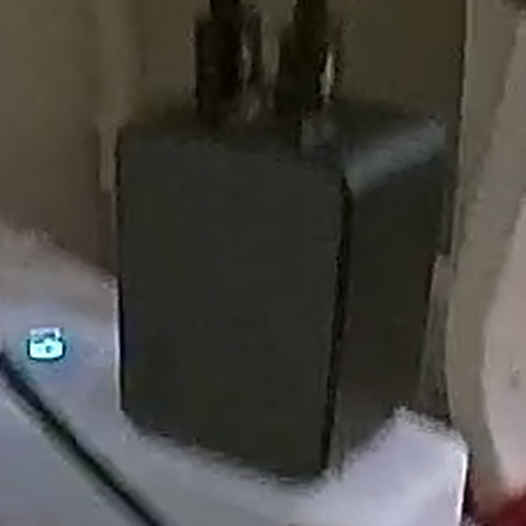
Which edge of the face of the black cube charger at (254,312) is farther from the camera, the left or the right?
Left.

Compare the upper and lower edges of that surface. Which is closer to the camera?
Upper.

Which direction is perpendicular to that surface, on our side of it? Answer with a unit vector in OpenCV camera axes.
x=-0.43, y=0.34, z=-0.84

